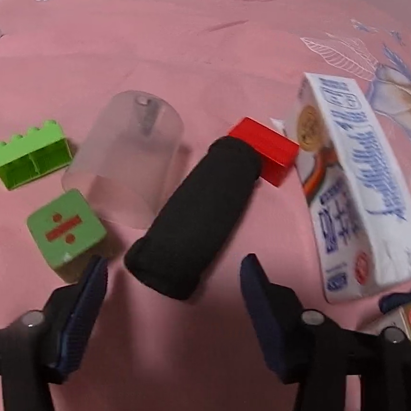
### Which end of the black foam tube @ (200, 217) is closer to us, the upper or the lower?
lower

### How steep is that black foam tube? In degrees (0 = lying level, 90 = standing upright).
4°

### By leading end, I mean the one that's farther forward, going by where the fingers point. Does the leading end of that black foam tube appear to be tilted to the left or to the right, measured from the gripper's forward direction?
right

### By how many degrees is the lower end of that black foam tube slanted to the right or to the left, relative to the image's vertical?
left by 32°

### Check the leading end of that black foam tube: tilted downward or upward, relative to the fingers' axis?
up

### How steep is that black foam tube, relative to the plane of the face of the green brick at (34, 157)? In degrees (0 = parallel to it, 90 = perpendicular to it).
29°

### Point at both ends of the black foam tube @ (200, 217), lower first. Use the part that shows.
(153, 291) and (245, 142)

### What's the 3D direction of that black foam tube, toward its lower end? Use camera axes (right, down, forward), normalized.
(-0.47, 0.76, -0.45)

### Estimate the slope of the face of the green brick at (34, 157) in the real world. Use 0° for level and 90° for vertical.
87°

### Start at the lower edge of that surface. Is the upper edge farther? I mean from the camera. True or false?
false

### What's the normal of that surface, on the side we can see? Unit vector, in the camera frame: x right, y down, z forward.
(0.54, 0.77, -0.33)

